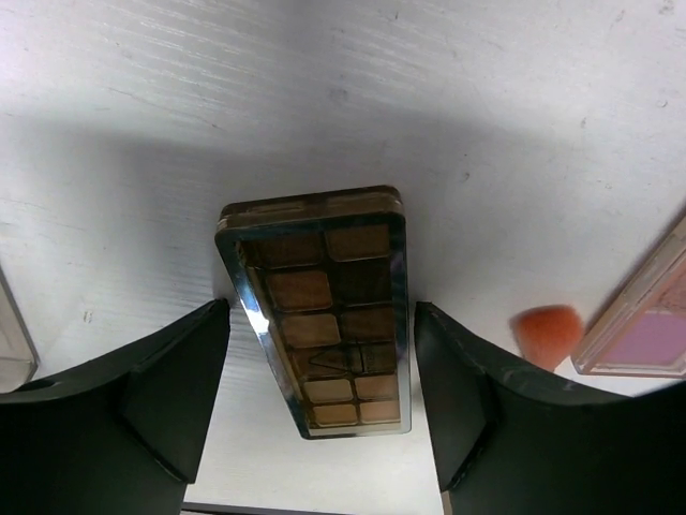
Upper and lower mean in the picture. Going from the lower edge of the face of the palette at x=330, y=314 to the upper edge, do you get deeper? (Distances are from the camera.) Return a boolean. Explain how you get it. Normal (right, down, forward): (0.01, 0.65, -0.76)
Result: false
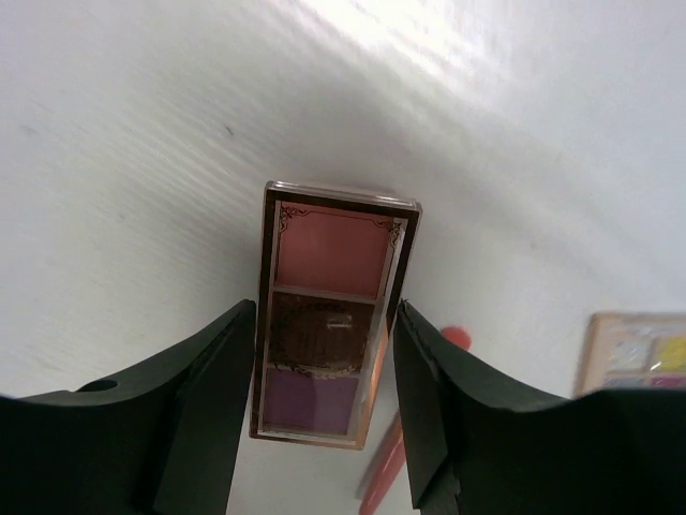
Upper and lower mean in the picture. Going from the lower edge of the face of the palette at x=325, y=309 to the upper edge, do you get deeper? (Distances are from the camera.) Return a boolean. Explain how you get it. Normal (right, down, forward): (0.02, 0.40, -0.92)
Result: false
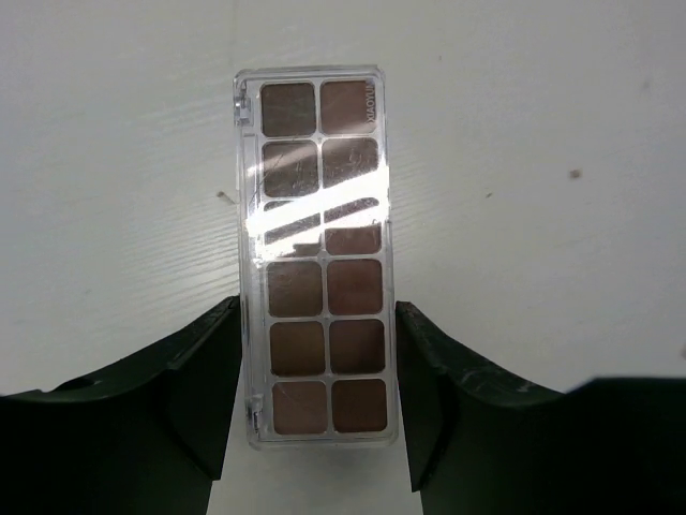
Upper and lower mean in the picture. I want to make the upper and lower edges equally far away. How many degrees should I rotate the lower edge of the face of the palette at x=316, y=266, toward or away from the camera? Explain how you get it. Normal (right, down, forward): (0.00, 0.01, -1.00)
Result: turn it 2 deg toward the camera
